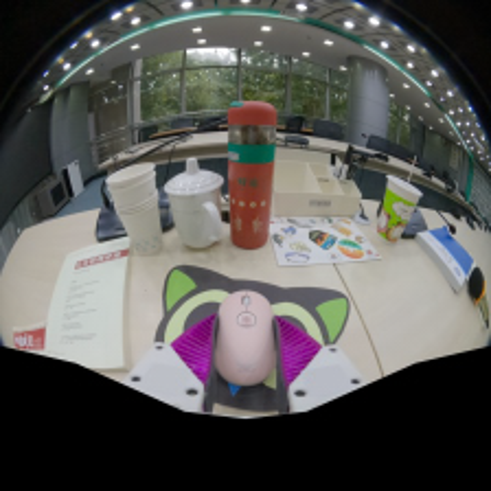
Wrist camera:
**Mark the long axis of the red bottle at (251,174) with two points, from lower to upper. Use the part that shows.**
(249,248) and (252,101)

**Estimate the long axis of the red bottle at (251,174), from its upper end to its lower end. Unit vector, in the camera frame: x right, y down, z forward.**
[0.00, 0.80, 0.59]

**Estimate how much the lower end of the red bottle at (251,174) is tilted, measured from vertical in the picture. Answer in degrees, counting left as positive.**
1

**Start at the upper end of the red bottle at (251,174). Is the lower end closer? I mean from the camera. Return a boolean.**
False

